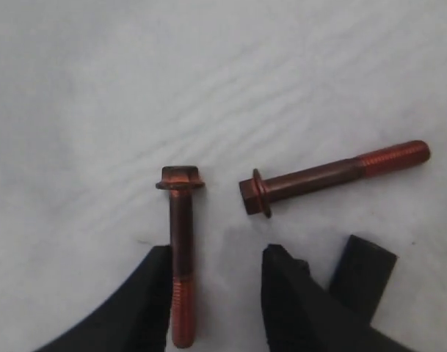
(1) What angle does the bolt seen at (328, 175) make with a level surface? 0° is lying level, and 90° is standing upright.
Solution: 6°
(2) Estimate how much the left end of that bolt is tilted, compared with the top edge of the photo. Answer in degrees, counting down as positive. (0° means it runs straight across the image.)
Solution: 15
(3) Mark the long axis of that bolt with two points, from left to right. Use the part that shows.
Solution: (242, 199) and (429, 148)
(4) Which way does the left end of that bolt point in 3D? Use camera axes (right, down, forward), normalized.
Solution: x=-0.96, y=0.27, z=0.01
